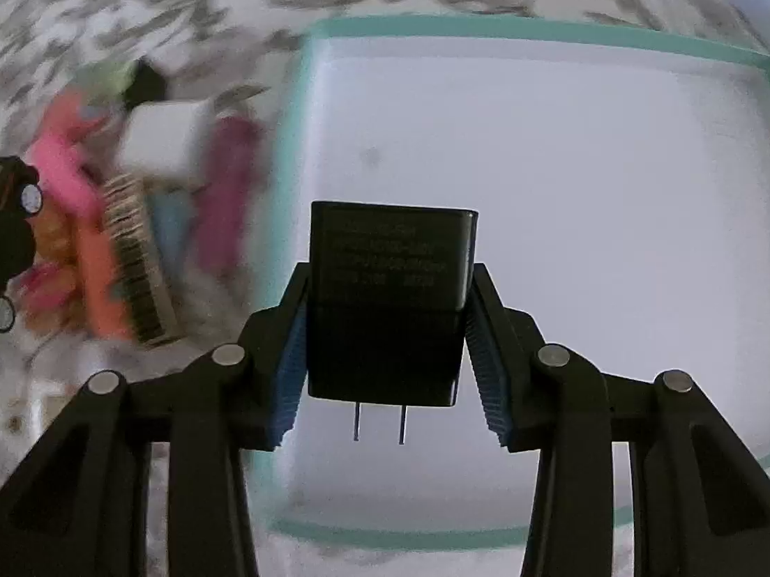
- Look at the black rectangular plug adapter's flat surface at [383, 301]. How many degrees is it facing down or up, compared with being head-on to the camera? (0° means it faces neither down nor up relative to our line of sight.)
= 10° down
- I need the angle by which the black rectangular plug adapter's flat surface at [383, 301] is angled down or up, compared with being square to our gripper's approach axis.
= 24° up
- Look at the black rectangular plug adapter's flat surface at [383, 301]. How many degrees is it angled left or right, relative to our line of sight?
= 4° left
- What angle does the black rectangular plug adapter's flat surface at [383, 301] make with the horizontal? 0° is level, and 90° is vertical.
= 16°
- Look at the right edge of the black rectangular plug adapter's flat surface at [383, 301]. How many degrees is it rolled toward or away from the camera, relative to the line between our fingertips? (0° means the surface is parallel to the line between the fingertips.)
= 4° toward
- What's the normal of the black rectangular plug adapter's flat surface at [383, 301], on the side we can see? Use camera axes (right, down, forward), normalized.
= [-0.07, 0.14, -0.99]
